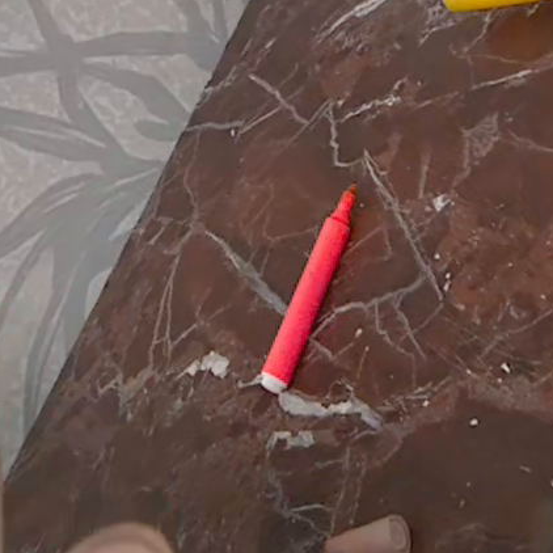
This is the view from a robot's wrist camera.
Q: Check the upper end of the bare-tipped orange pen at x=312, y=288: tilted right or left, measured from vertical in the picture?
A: right
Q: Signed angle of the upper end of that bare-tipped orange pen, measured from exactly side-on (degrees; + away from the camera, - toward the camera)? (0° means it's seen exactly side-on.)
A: 15
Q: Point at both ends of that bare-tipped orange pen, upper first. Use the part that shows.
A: x=352, y=189 and x=270, y=391
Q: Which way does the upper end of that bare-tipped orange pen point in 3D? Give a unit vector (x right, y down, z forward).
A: x=0.41, y=-0.88, z=0.24
